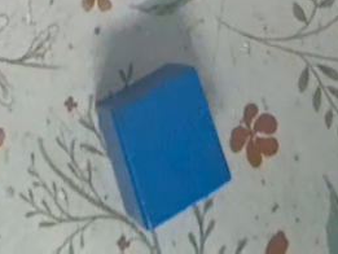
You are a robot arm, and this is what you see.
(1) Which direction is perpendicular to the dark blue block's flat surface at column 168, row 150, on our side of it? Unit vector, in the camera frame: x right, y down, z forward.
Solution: x=0.24, y=0.09, z=-0.97
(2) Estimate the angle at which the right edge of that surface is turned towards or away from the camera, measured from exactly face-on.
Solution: away by 14°
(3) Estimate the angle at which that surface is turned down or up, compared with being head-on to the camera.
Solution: down by 6°
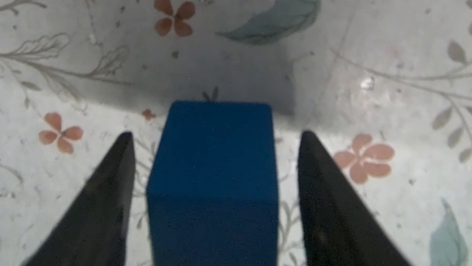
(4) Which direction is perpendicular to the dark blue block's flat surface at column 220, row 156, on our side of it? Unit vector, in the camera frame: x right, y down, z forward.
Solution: x=-0.02, y=-0.73, z=-0.68
